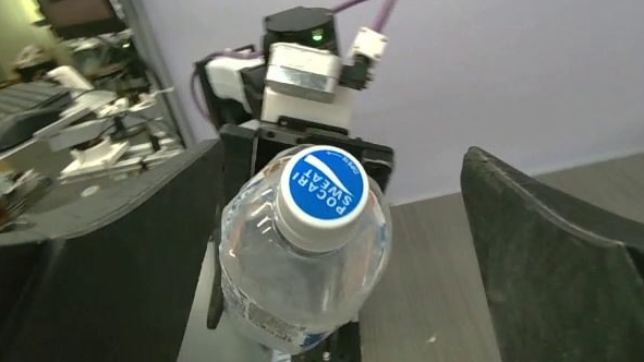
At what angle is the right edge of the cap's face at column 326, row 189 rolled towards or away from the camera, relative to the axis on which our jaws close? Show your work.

Normal (right, down, forward): (0.05, -0.27, -0.96)
Line between the fingertips: (1.00, 0.01, -0.06)
Result: away by 6 deg

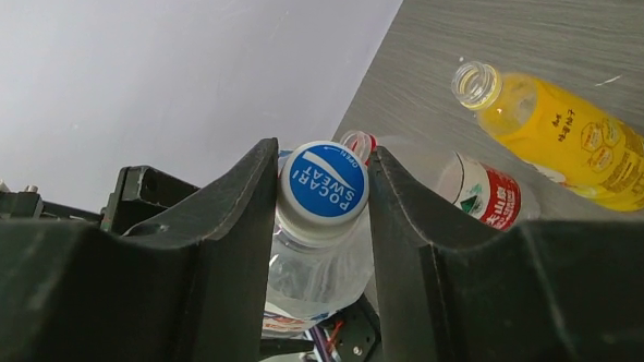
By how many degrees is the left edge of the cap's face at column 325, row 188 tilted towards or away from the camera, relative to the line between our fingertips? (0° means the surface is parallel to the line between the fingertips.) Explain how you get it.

Normal (right, down, forward): (0.19, -0.33, -0.93)
Line between the fingertips: (1.00, 0.01, -0.02)
Result: towards by 12 deg

